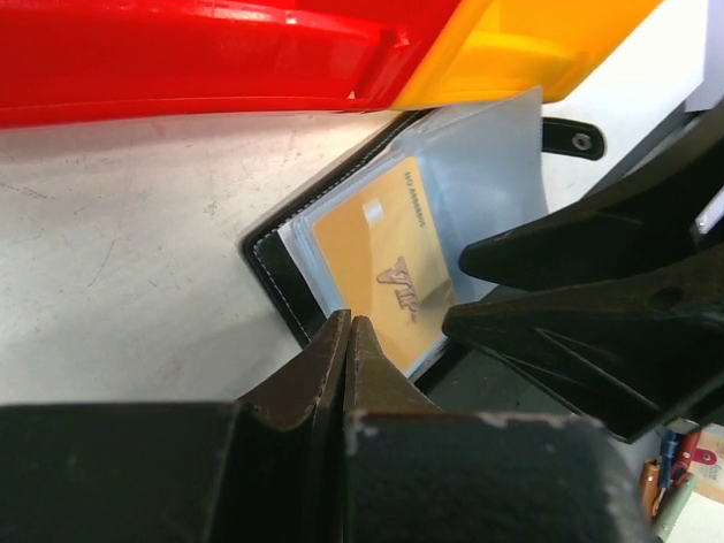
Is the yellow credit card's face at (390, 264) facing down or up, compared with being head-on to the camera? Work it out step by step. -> Normal (right, down, forward): (0.67, 0.18, -0.72)
Result: down
